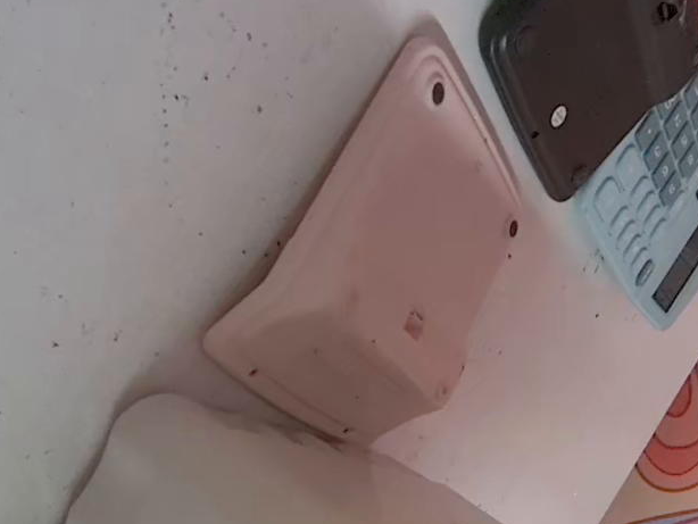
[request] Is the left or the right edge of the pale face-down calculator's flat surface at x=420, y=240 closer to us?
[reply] left
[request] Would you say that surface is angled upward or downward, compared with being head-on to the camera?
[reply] down
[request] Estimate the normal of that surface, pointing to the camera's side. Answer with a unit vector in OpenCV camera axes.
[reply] [0.74, 0.17, -0.65]
